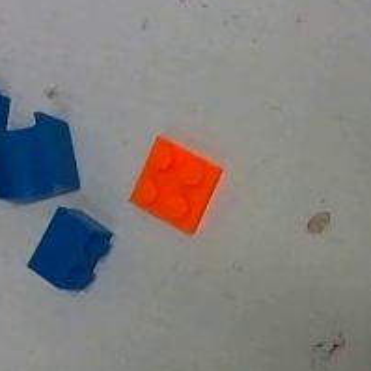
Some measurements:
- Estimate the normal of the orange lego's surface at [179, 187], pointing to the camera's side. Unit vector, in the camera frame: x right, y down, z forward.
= x=-0.46, y=-0.11, z=-0.88
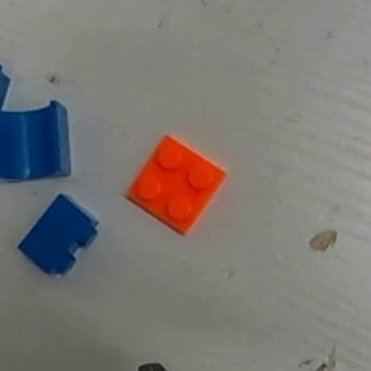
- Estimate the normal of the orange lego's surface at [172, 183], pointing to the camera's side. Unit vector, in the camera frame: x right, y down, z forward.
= x=-0.12, y=-0.09, z=-0.99
